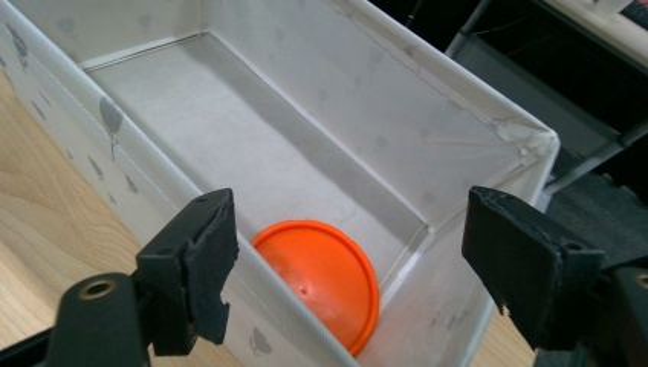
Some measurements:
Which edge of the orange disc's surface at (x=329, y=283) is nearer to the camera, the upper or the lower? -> Lower.
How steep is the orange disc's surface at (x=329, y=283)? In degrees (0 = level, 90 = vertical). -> 5°.
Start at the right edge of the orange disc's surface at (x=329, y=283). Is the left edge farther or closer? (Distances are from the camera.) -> Closer.
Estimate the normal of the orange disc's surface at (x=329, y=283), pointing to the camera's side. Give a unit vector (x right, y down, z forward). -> x=0.19, y=-0.54, z=-0.82
